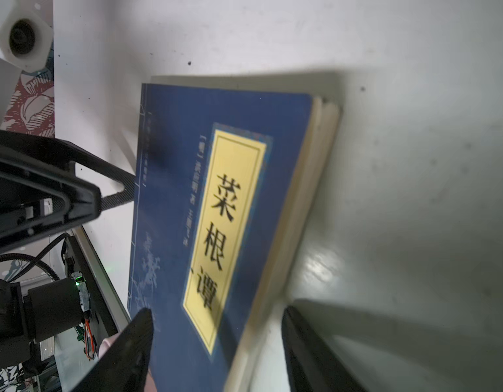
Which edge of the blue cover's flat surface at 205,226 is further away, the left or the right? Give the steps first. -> Normal (right, down, forward): x=-0.62, y=0.09, z=-0.78
Result: Left
